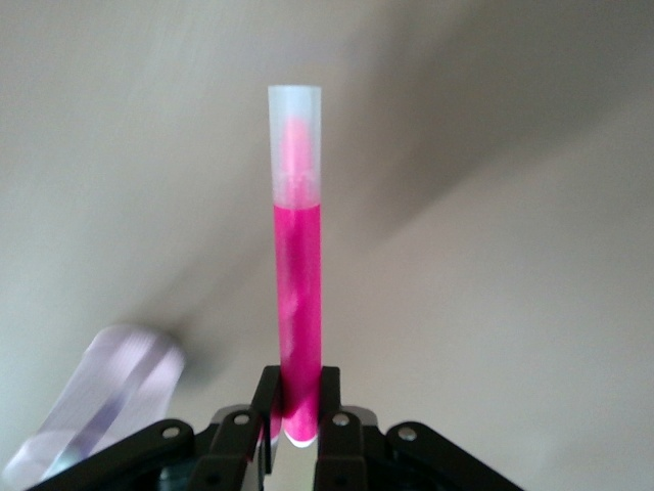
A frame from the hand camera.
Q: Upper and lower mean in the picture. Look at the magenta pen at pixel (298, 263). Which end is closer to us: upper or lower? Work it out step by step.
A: Ends: upper (294, 86); lower (302, 446)
Axis, lower to upper (right, down, forward): x=0.00, y=-0.95, z=-0.31
Result: upper
